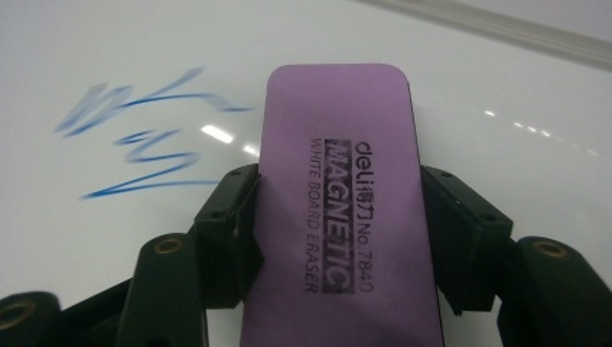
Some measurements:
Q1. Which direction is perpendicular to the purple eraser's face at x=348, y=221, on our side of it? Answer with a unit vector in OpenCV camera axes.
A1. [-0.05, -0.35, -0.93]

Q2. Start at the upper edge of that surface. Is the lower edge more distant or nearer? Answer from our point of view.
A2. Nearer

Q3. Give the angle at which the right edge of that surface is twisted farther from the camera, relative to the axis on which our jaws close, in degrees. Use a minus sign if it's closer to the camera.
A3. -3

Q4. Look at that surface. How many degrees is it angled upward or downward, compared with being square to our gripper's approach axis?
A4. Up by 39°

